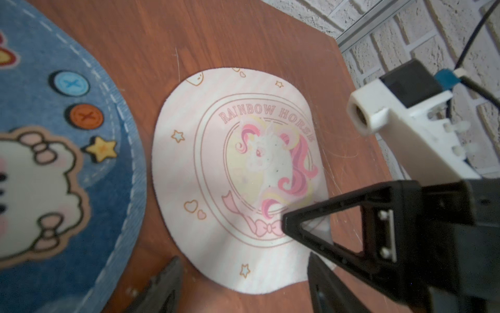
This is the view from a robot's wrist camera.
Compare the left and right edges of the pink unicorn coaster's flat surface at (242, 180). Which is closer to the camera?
The left edge.
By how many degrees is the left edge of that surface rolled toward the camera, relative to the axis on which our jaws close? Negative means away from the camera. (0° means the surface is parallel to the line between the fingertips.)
35
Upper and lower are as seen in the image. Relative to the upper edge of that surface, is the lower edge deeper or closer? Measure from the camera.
Closer.
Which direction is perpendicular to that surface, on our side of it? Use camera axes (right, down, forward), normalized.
[0.59, -0.28, -0.76]
